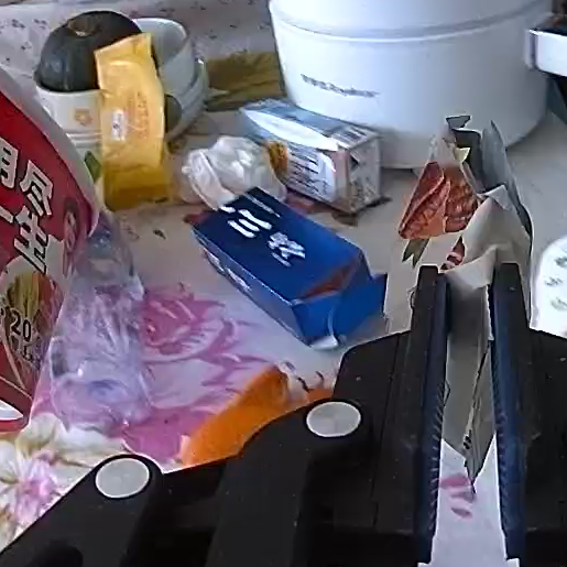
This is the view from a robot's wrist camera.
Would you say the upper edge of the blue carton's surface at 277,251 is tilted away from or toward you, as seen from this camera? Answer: Away.
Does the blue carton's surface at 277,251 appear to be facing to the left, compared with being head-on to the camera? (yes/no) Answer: Yes.
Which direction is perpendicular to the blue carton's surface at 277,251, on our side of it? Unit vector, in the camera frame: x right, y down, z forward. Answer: [-0.22, -0.71, -0.67]
